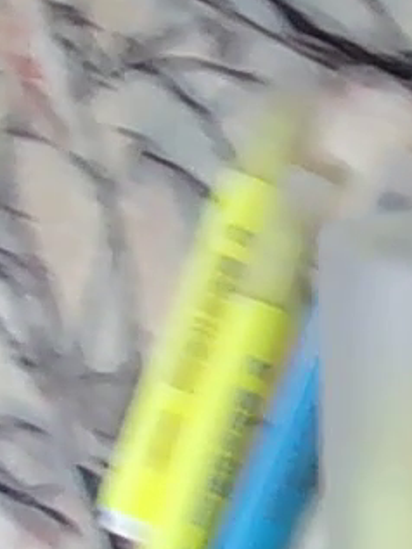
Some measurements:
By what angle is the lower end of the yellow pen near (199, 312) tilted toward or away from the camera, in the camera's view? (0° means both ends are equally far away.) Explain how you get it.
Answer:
Ends: lower (111, 531); upper (292, 92)
Axis, upper to lower (right, down, forward): [-0.39, 0.91, -0.14]
Result: 7° toward
